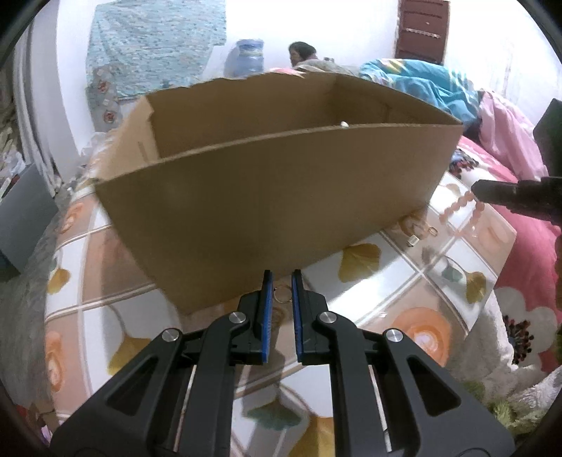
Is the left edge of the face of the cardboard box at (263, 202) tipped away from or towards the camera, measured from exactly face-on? Towards.
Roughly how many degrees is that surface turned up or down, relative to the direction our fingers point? 34 degrees down.
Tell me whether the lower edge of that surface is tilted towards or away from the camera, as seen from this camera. Away.
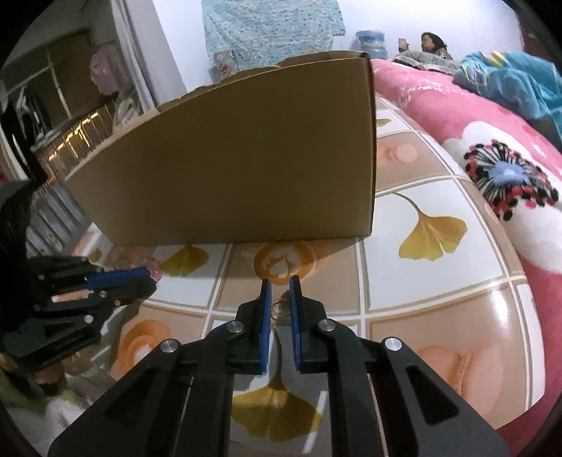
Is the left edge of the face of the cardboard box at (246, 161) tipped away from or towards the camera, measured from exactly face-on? Away.
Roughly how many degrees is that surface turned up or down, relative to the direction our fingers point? 37 degrees down.
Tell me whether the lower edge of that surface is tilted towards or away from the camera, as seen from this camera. Away.
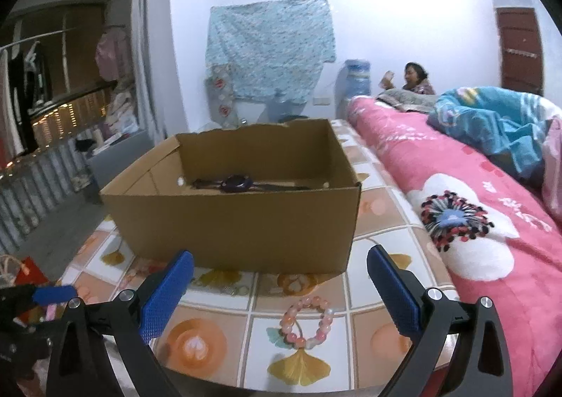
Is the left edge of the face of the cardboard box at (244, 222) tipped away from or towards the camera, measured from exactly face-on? Away.
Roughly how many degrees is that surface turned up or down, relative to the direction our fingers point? 19 degrees down.
